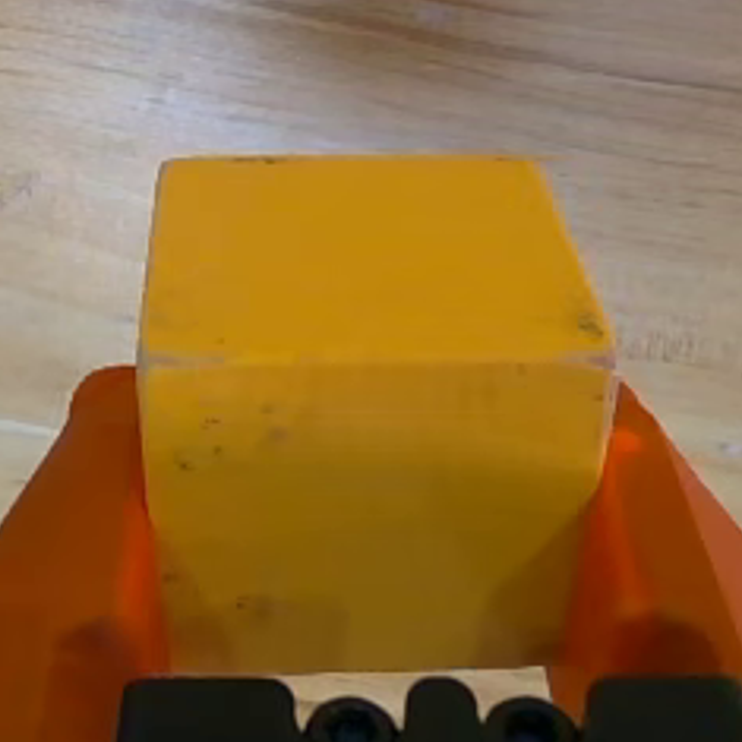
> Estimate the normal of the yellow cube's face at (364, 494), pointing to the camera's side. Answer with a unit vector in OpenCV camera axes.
[0.16, 0.52, -0.84]
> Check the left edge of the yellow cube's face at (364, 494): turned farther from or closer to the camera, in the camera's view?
closer to the camera
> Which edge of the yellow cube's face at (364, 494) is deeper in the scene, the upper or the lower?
the lower edge
